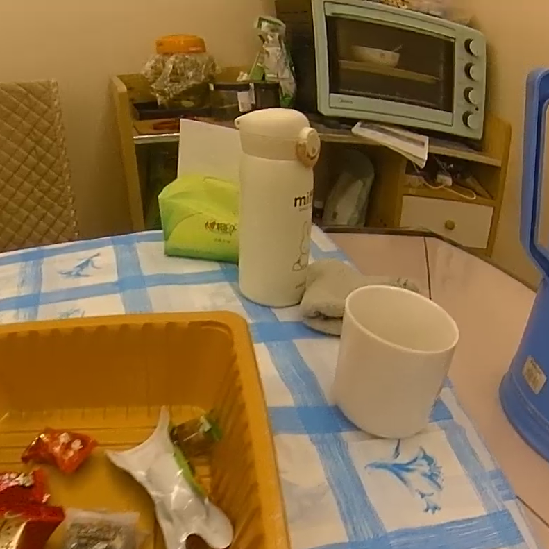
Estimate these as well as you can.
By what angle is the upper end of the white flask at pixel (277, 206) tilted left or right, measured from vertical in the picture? Right by 2°
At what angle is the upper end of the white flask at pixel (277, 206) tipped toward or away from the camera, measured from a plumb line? 0°
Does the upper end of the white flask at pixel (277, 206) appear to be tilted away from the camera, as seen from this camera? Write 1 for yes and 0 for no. 0
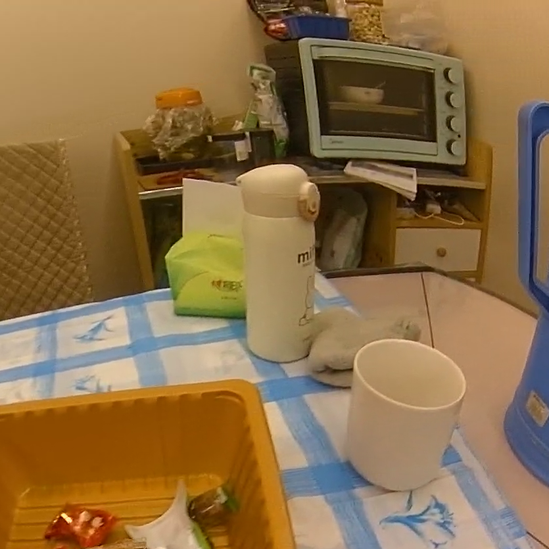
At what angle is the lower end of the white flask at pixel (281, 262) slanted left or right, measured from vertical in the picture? Left by 1°
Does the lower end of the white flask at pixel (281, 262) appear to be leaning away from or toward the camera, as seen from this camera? Away
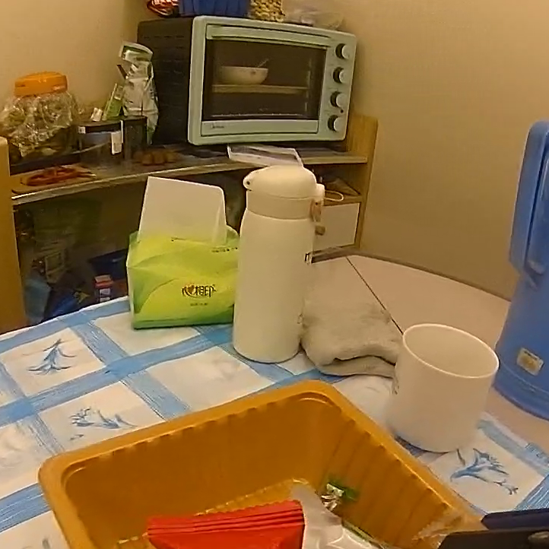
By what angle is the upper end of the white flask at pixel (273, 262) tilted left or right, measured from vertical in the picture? Right by 7°
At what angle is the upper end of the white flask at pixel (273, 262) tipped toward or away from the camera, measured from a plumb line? Away by 1°
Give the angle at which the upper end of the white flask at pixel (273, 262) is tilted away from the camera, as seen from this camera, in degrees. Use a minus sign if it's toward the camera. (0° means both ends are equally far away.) -21
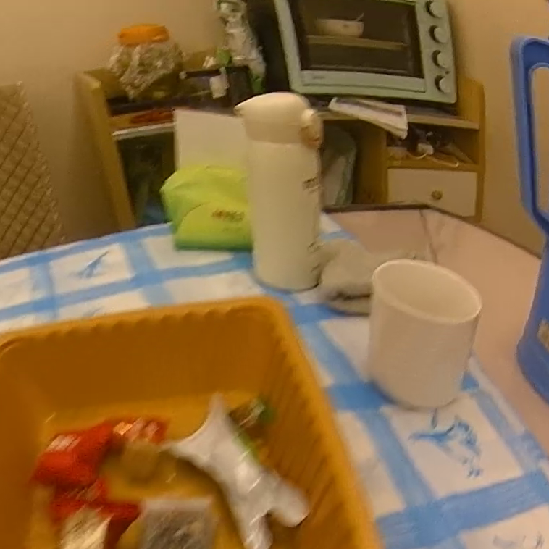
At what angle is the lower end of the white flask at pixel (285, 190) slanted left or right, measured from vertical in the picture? Right by 3°
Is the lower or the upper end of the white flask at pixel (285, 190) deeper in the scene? Lower
